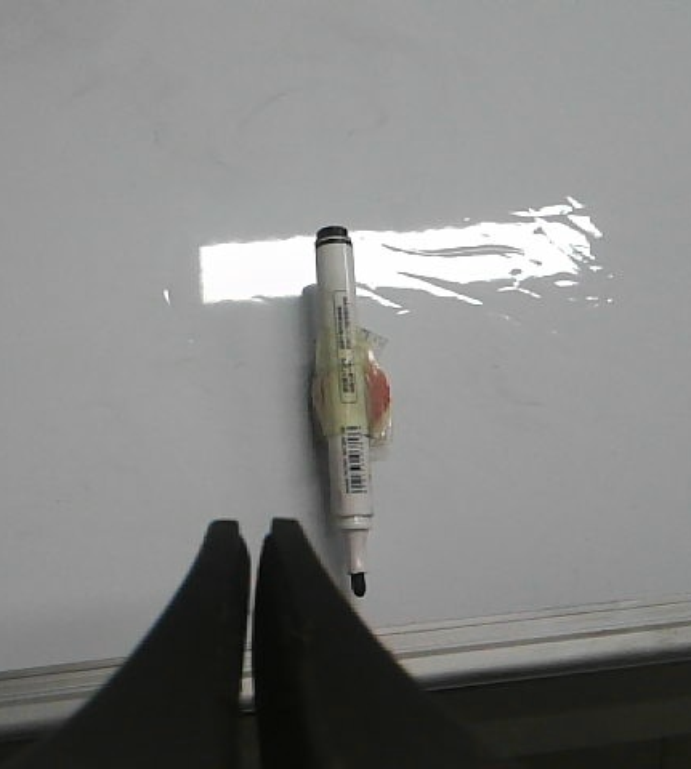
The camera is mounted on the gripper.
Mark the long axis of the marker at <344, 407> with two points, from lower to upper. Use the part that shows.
<360, 595> and <329, 226>
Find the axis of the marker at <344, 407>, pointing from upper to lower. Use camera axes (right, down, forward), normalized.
[0.08, 0.97, -0.22]
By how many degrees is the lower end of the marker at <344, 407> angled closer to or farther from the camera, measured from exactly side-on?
11 deg closer.
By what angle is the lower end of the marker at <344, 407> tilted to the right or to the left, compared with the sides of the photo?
5 deg right.
